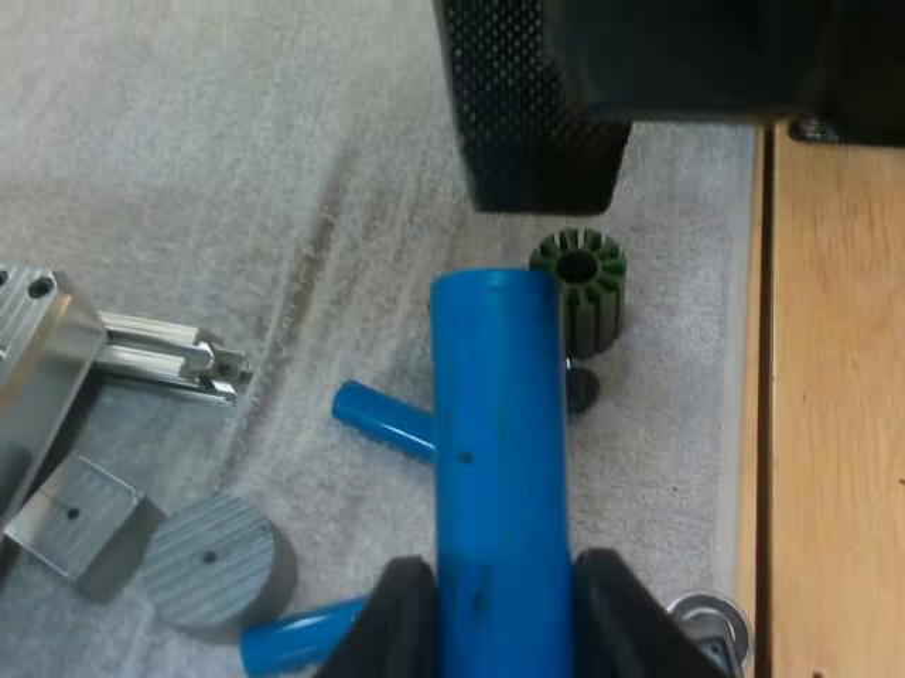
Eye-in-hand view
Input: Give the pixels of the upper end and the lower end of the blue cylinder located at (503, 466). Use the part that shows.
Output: (494, 270) and (512, 677)
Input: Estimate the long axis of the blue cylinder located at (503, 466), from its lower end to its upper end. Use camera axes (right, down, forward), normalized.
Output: x=-0.04, y=-0.99, z=0.12
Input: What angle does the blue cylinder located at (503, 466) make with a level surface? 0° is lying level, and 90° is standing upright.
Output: 25 degrees.
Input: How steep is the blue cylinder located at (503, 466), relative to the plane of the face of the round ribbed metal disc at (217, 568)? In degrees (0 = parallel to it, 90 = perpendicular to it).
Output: 24 degrees.
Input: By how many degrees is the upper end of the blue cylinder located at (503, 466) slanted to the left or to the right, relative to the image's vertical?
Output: 2 degrees left.
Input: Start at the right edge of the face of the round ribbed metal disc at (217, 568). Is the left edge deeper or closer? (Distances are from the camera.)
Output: Deeper.
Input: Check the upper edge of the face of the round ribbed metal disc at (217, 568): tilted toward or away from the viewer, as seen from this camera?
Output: Away.
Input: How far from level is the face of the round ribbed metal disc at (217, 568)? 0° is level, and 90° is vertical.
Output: 1 degree.
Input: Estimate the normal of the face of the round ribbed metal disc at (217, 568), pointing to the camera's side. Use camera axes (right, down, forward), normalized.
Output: x=-0.12, y=-0.51, z=-0.85
